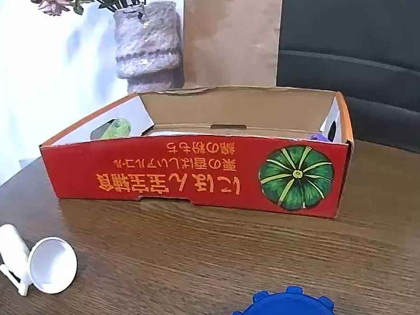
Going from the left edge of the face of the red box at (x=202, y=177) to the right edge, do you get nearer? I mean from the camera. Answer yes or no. Yes.
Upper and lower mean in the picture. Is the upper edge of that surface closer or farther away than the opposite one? Closer.
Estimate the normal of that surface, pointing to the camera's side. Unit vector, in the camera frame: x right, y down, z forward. x=-0.33, y=0.45, z=-0.83
